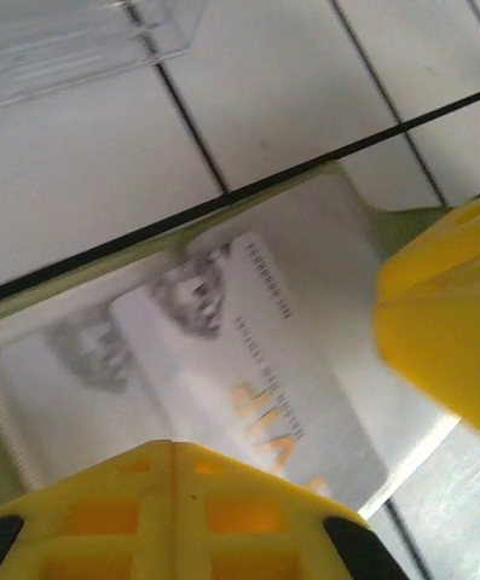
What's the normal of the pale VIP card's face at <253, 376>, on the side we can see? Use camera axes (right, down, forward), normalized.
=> [0.50, -0.25, -0.83]
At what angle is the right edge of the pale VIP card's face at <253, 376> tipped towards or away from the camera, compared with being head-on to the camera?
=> 32 degrees away from the camera
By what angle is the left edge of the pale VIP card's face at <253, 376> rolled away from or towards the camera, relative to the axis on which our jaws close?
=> 22 degrees towards the camera
